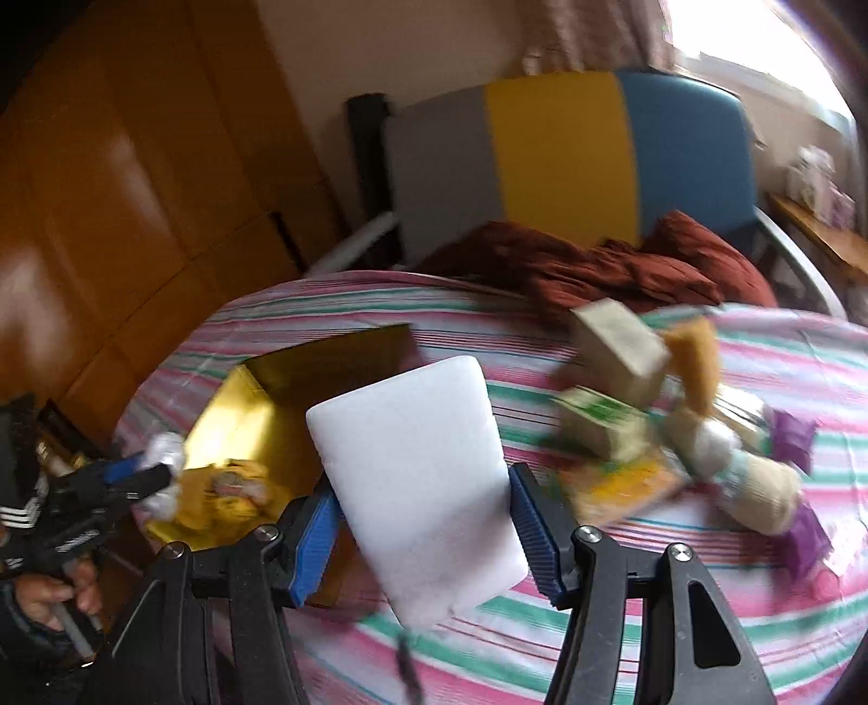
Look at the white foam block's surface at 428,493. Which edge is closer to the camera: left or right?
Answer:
left
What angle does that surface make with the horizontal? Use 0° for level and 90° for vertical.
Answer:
55 degrees
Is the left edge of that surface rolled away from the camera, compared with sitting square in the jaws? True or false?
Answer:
false
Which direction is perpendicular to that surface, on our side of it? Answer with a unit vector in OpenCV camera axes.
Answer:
(0.26, -0.08, -0.96)
